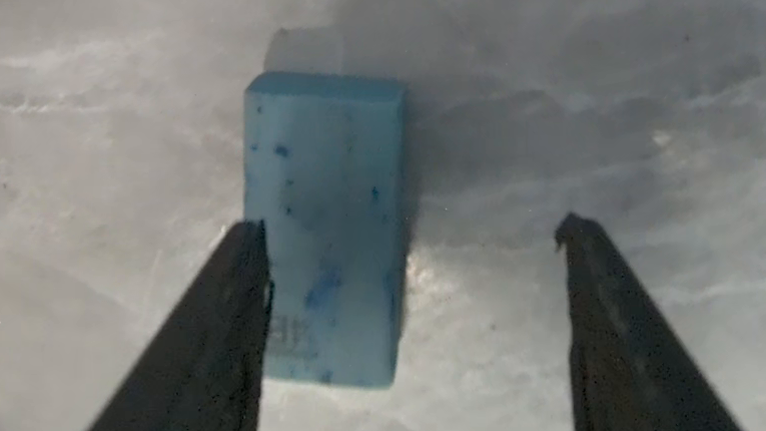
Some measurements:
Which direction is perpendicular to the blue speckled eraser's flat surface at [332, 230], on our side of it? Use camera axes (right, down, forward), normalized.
(-0.10, 0.46, -0.88)
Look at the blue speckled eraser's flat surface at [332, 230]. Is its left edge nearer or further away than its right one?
Further away.
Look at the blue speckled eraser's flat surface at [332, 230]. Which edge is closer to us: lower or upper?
Upper.
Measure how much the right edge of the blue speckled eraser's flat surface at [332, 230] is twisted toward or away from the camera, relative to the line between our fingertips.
3° toward.
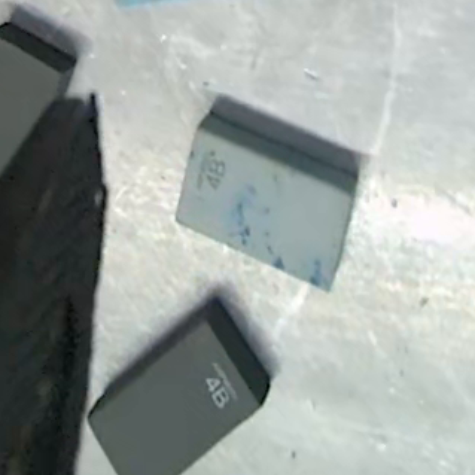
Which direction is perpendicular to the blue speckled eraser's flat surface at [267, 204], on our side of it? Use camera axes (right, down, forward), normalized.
(-0.30, 0.42, -0.86)
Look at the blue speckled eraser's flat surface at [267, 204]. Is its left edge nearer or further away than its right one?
Further away.
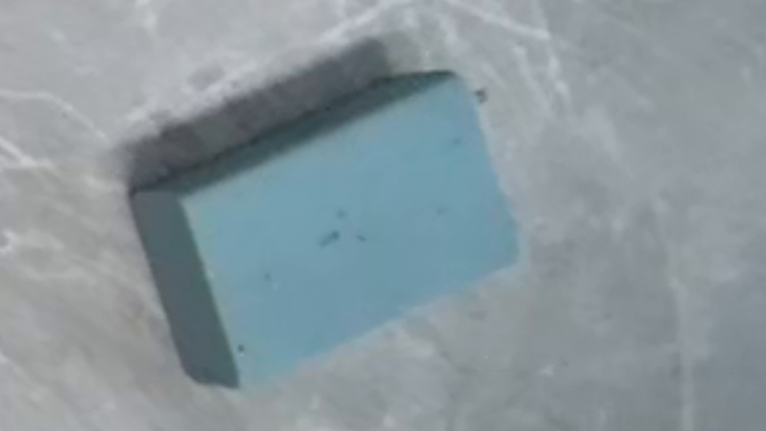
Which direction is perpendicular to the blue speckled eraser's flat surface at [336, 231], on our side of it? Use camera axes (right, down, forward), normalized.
(0.70, 0.02, -0.71)
